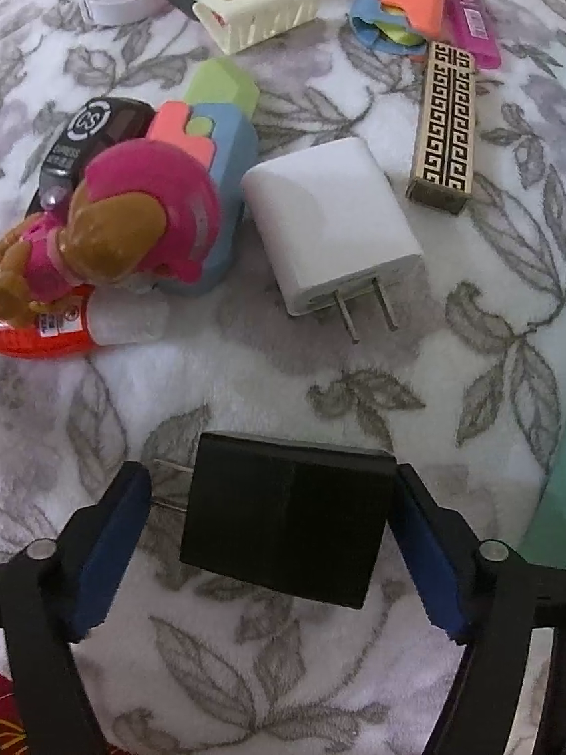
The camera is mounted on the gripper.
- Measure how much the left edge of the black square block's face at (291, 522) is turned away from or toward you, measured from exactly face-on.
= Away from me by 7 degrees
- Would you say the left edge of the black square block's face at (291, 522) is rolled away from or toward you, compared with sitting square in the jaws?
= Away from me
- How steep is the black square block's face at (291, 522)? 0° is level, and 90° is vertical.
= 2 degrees
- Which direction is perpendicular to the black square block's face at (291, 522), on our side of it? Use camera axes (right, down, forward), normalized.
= x=-0.14, y=-0.06, z=-0.99
